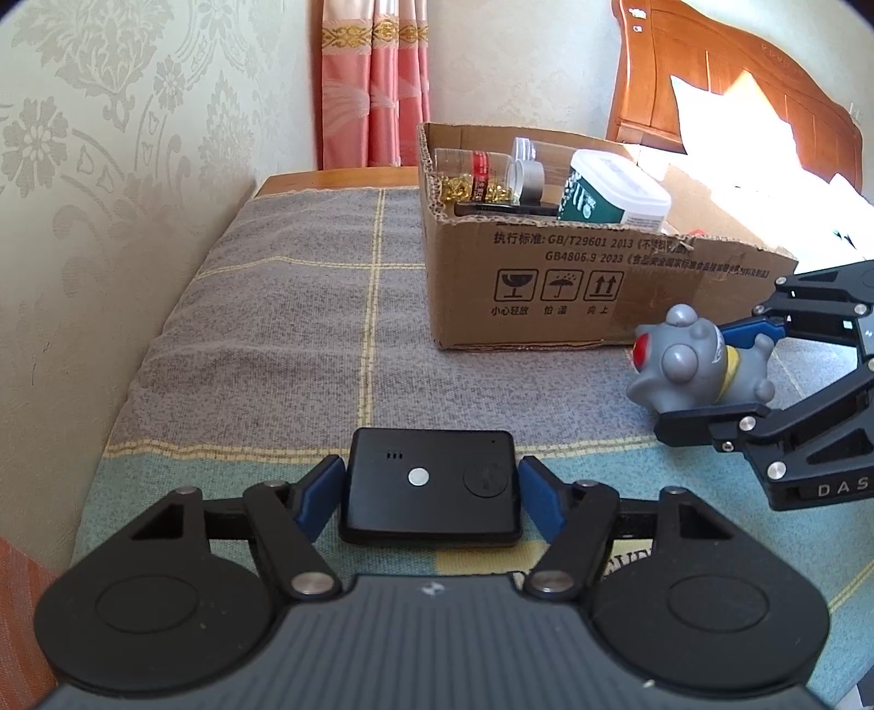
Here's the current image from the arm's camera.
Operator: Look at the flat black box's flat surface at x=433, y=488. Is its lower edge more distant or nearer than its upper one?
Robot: Nearer.
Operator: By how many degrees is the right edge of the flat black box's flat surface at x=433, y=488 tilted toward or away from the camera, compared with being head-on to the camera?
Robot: Toward by 1 deg.
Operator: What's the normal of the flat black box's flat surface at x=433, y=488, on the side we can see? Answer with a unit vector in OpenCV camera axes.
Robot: [-0.01, -0.69, -0.72]
